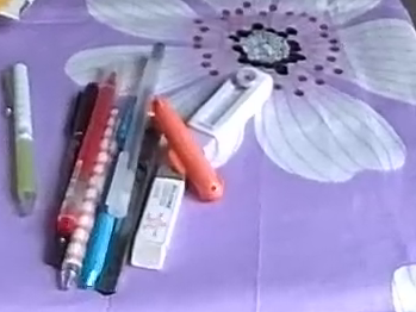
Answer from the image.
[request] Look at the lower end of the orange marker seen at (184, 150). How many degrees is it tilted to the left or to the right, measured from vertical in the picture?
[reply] to the right by 31 deg
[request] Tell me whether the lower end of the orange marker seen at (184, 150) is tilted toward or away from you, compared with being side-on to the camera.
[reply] toward me
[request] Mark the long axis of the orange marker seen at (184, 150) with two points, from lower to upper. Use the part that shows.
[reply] (215, 201) and (154, 98)
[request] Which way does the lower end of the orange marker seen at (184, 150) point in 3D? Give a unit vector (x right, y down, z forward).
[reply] x=0.49, y=0.81, z=-0.33
